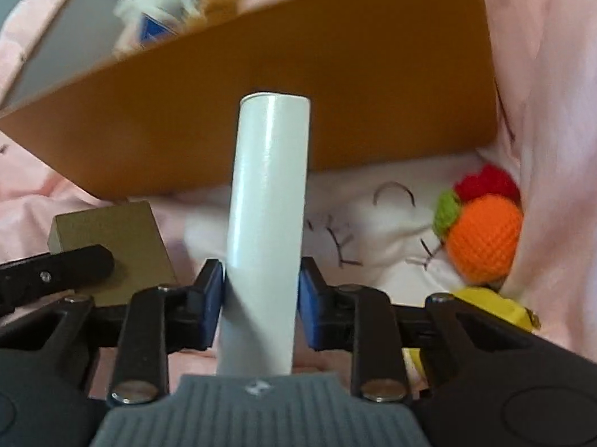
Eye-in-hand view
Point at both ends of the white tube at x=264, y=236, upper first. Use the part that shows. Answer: x=277, y=93 and x=251, y=378
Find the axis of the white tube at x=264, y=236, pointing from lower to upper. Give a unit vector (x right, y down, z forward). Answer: (0.07, -0.99, 0.15)
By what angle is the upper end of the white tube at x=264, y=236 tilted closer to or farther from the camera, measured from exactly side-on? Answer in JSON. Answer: {"direction": "farther", "degrees": 8}
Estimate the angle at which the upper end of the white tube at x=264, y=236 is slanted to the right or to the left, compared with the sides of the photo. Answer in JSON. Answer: {"direction": "right", "degrees": 5}
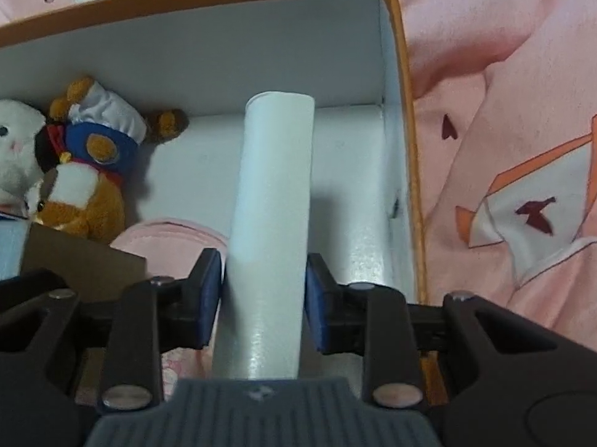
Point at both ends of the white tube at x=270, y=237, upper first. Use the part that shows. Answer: x=283, y=92 and x=255, y=381
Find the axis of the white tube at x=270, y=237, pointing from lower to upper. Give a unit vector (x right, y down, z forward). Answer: (0.06, -0.92, 0.38)
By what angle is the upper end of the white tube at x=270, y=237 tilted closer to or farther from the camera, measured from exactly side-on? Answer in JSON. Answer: {"direction": "farther", "degrees": 23}
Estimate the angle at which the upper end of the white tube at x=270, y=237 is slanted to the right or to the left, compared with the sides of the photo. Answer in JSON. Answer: {"direction": "right", "degrees": 6}
